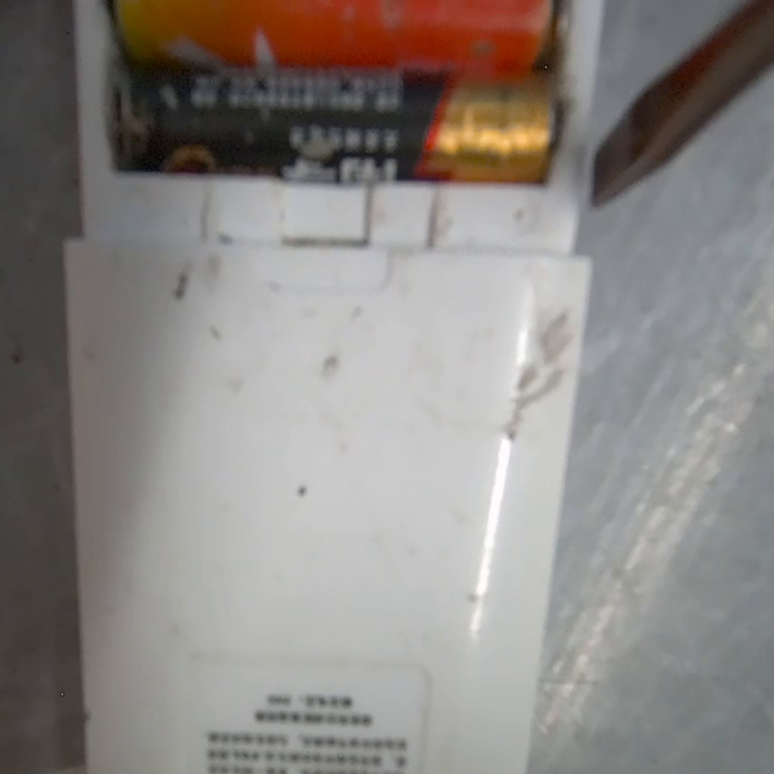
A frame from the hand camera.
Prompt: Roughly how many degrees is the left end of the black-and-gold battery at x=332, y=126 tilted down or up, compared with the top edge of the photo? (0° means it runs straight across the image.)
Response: 2° up

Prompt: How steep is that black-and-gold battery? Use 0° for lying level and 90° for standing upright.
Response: 1°

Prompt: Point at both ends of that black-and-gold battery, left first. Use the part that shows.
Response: x=113, y=120 and x=556, y=132

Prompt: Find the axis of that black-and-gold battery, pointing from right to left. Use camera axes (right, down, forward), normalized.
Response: (-0.99, -0.06, -0.08)

